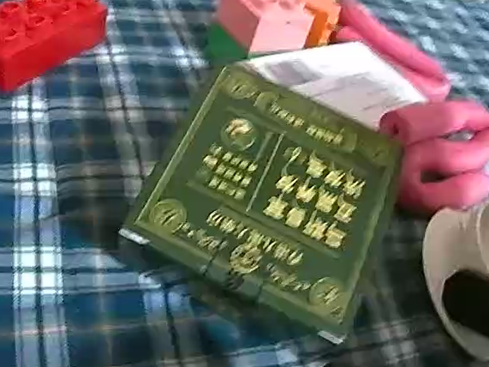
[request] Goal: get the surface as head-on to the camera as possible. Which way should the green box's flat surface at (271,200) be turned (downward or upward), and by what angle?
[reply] Turn it 25 degrees downward
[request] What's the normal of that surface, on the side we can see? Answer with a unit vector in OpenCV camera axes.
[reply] (0.19, -0.44, -0.88)
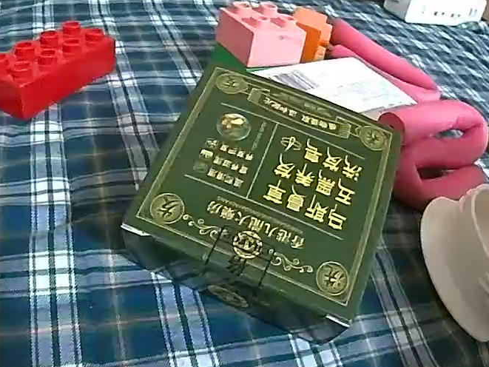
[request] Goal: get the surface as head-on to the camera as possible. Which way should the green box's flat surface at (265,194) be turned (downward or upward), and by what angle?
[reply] Turn it 28 degrees downward
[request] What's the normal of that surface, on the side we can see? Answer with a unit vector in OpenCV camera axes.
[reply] (0.10, -0.49, -0.87)
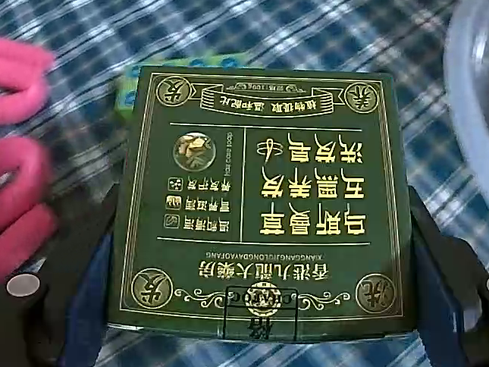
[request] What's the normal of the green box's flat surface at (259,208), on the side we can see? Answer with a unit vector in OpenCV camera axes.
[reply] (0.00, -0.29, -0.96)
